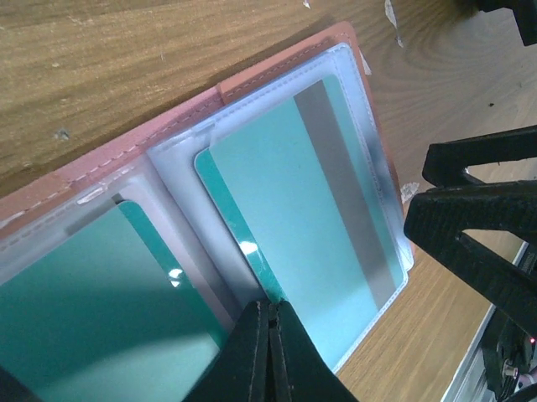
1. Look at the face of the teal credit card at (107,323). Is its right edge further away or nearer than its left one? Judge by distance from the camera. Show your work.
Normal (right, down, forward): (0.64, 0.07, -0.77)
Result: Further away.
